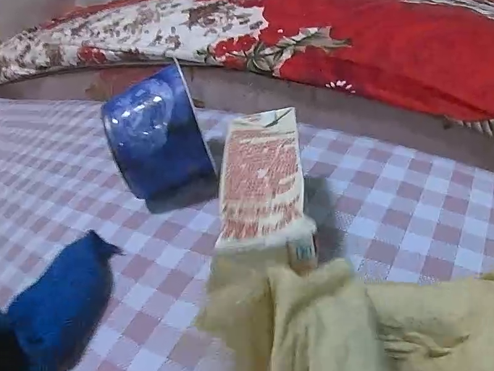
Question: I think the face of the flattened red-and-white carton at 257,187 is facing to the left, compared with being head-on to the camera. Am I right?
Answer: Yes.

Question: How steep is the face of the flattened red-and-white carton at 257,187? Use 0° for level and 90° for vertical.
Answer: 2°.

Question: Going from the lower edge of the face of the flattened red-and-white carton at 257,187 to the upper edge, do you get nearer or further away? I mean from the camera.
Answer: Further away.

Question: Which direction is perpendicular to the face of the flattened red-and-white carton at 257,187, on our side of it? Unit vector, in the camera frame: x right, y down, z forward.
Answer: (-0.17, -0.81, -0.56)

